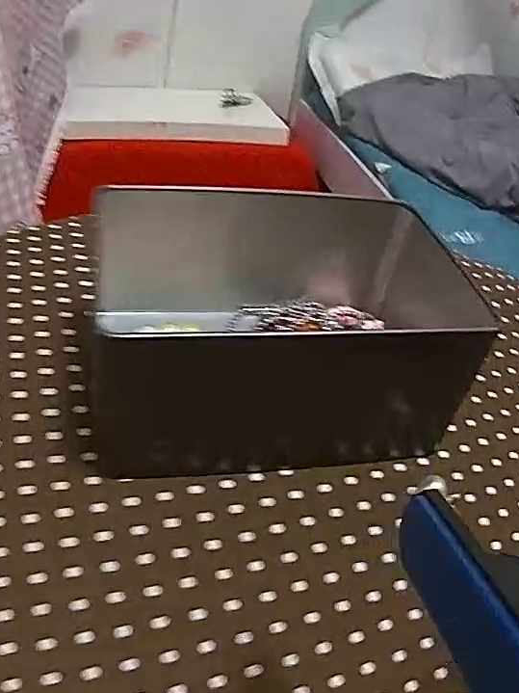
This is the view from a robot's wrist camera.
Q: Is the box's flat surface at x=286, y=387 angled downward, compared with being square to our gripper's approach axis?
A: yes
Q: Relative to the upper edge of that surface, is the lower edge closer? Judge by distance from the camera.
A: no
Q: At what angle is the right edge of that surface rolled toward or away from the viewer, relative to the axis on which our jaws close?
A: away by 6°
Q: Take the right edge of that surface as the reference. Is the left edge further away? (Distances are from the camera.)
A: no
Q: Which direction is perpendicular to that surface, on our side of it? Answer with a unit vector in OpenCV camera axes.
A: [0.22, 0.66, -0.71]
